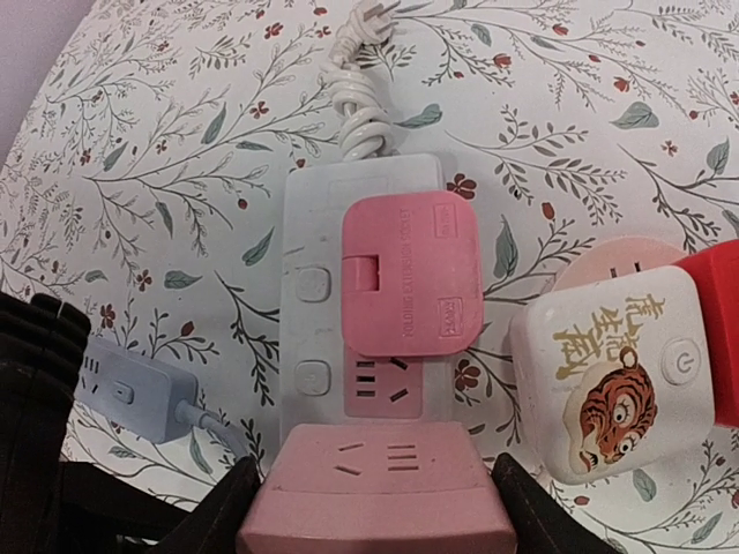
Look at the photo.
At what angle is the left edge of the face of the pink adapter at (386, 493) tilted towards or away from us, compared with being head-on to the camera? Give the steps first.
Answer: Normal (right, down, forward): [-0.04, -1.00, -0.04]
Result: 3° away
